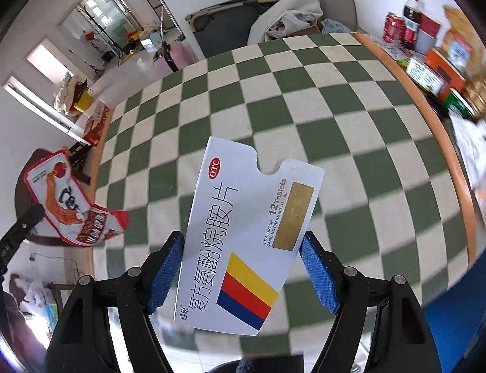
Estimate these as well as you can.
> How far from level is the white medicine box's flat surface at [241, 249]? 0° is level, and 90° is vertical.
30°
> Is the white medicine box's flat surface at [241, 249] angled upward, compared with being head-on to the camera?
no
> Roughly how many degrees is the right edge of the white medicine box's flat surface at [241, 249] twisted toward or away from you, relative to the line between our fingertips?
3° away from me
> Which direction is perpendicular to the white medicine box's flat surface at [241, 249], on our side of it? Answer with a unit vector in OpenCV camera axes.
[0.07, 0.10, -0.99]
